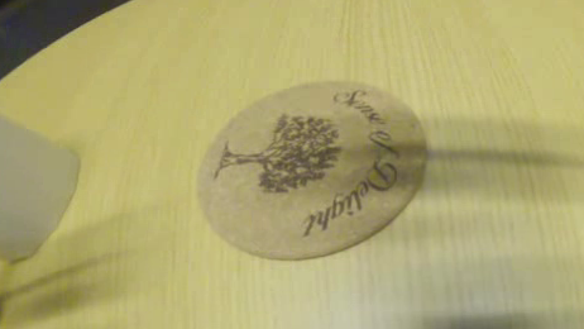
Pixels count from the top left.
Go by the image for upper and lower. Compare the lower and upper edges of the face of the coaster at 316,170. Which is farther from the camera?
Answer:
Upper.
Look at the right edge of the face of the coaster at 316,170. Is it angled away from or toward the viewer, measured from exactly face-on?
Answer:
Toward.
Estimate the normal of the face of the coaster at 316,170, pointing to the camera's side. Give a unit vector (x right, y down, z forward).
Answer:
[-0.27, -0.49, -0.83]
